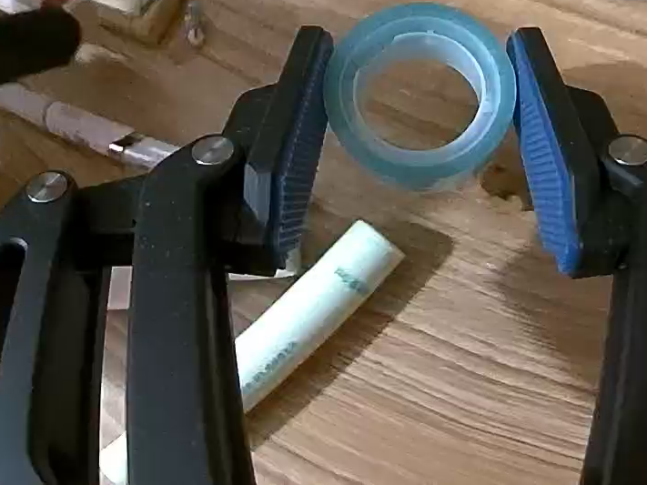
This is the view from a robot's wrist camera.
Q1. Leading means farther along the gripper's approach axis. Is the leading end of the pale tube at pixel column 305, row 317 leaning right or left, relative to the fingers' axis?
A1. Right

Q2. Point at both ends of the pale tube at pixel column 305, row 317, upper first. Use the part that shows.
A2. column 380, row 233 and column 228, row 397

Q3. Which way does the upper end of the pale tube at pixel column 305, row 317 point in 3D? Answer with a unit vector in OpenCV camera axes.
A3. [0.64, -0.77, 0.01]

